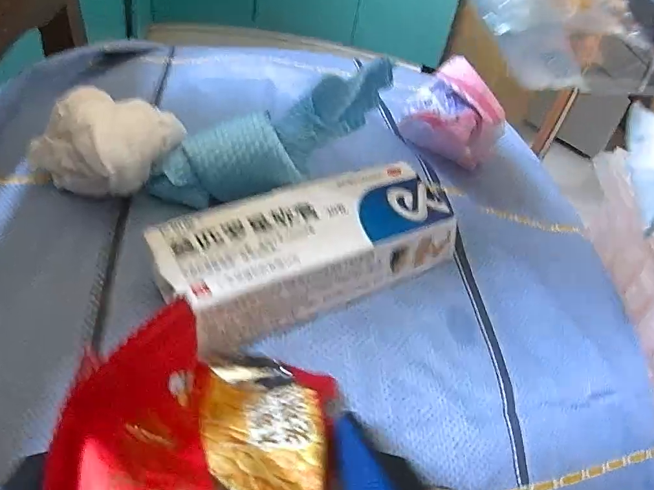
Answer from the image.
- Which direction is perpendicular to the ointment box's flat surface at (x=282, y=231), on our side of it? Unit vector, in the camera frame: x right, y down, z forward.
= [0.25, -0.67, -0.70]
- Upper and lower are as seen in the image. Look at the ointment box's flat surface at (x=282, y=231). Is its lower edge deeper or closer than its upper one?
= Closer
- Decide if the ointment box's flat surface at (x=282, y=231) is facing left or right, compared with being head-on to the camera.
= Right
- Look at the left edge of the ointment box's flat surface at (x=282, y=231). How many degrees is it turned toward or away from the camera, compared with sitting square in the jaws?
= Toward by 1 degree
